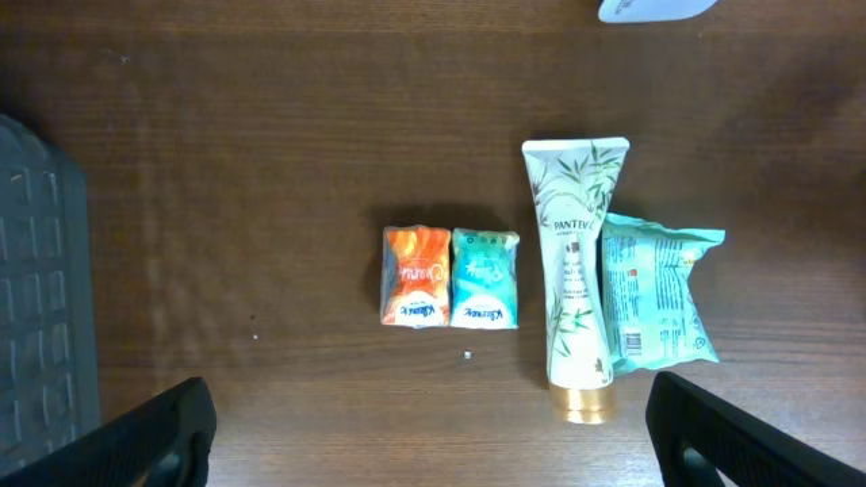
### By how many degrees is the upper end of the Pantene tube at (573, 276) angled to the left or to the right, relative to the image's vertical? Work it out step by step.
Ends: upper (566, 137); lower (580, 423)
Result: 3° left.

